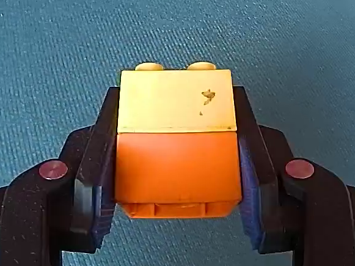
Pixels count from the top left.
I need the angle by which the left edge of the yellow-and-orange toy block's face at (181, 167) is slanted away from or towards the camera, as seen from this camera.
2° towards
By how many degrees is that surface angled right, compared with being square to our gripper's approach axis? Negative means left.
1
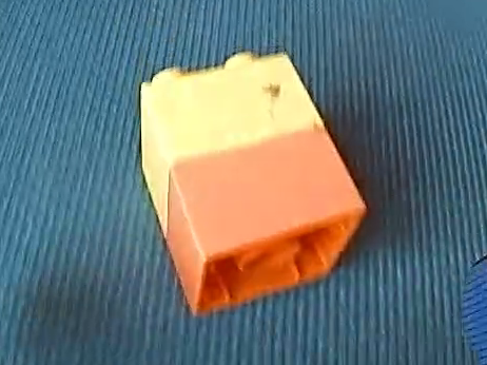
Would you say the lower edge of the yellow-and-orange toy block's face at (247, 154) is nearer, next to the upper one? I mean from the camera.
Yes
